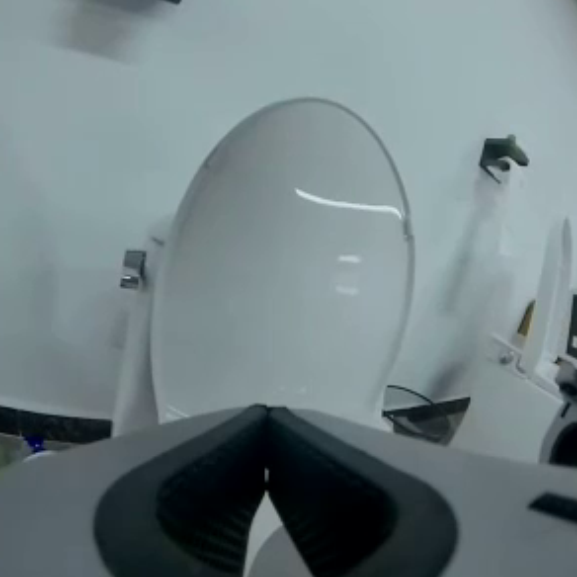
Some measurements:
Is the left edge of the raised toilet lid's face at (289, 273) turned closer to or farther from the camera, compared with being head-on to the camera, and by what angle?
closer by 28 degrees
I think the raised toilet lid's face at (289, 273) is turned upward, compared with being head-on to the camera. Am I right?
no
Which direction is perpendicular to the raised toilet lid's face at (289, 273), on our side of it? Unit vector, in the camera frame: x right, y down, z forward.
(0.46, 0.17, -0.87)
